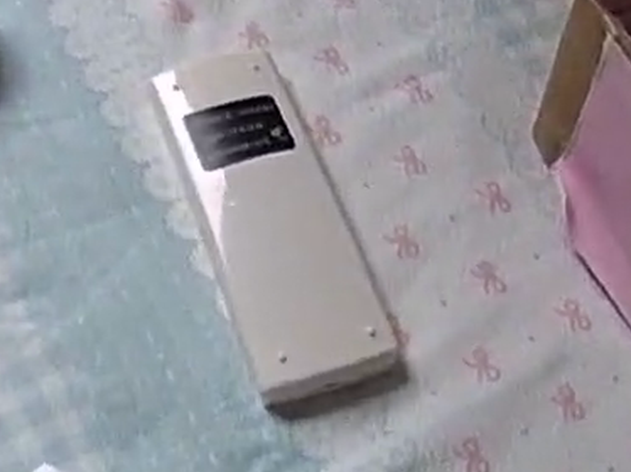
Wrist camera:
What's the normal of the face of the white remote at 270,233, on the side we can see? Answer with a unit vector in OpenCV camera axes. [0.09, -0.48, -0.87]
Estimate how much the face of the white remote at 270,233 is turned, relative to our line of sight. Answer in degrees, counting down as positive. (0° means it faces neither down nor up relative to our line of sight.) -29
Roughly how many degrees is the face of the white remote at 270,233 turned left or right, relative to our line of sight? 4 deg right
